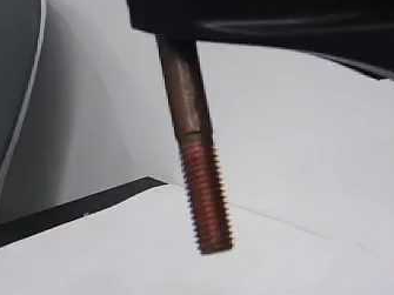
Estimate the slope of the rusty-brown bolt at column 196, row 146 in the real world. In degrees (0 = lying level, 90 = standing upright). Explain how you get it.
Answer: Ends: lower column 217, row 252; upper column 174, row 34
Axis, upper to lower (right, down, forward): x=0.18, y=0.97, z=-0.15
Up: x=0.07, y=-0.95, z=-0.31
Result: 59 degrees
